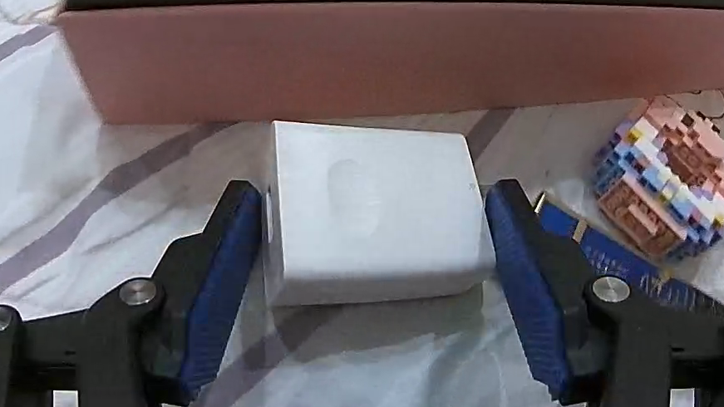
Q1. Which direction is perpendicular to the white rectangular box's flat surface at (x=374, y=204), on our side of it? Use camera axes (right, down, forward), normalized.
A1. [0.24, -0.39, -0.89]

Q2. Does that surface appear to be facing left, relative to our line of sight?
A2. Nope.

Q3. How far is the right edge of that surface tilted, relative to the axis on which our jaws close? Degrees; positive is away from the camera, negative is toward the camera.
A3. 13

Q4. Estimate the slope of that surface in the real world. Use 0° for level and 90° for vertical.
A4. 6°.

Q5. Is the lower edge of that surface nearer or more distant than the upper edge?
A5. Nearer.

